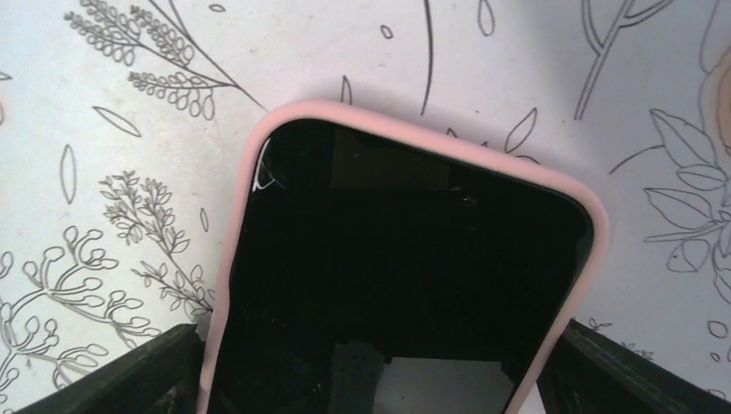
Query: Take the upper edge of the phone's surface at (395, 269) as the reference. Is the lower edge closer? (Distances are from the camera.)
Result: No
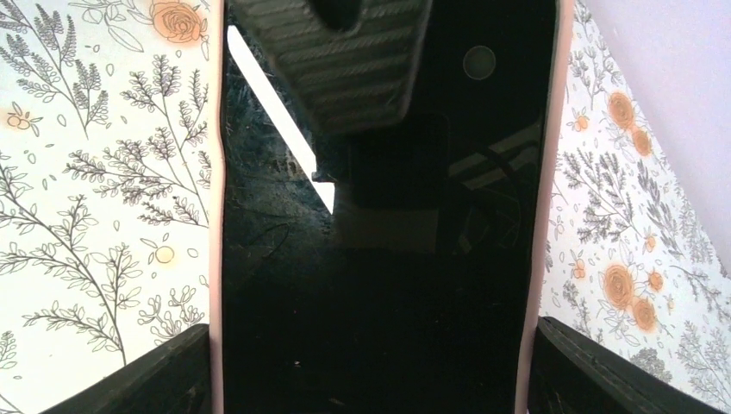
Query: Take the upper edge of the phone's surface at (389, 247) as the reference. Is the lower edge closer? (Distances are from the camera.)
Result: No
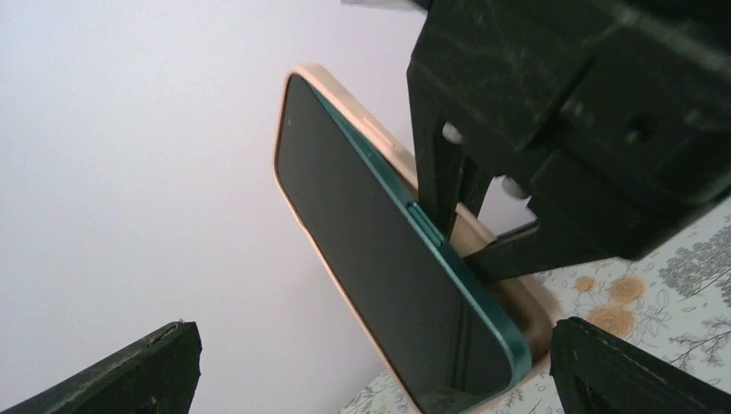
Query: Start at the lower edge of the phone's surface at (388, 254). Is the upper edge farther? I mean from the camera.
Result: No
